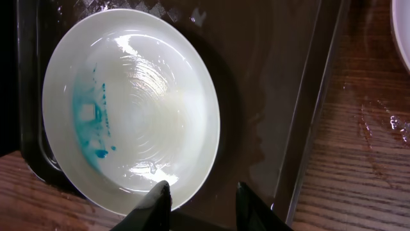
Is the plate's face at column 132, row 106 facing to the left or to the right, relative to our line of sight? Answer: Left
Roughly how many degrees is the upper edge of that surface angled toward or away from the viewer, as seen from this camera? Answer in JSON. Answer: {"direction": "toward", "degrees": 8}
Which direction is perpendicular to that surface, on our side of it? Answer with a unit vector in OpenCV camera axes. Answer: [-0.28, 0.15, -0.95]
